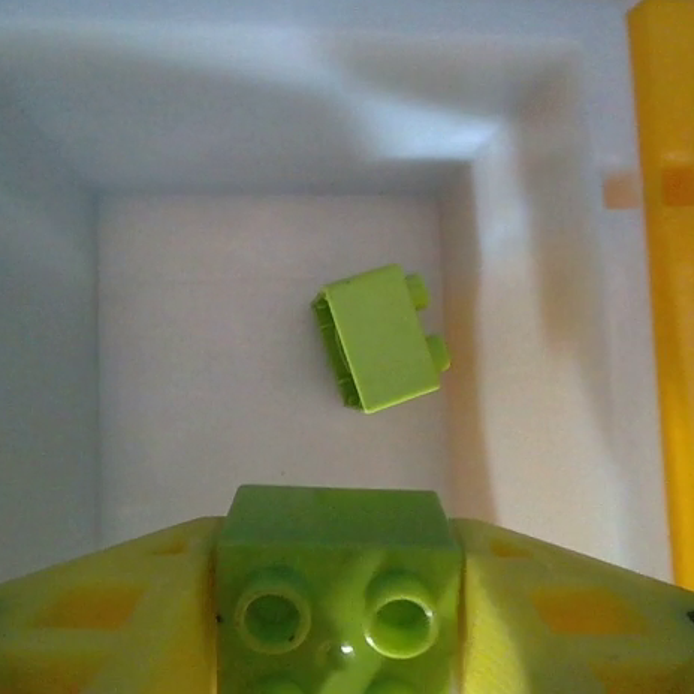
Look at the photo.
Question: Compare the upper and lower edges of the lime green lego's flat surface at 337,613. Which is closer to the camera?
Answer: the upper edge

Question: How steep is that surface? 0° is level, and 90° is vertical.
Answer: 15°

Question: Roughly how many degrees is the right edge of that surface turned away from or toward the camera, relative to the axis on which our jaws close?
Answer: 2° away from the camera

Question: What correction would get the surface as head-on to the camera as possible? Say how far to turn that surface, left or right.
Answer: turn it 2° left

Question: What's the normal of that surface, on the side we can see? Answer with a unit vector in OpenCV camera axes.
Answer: x=0.05, y=0.18, z=-0.98

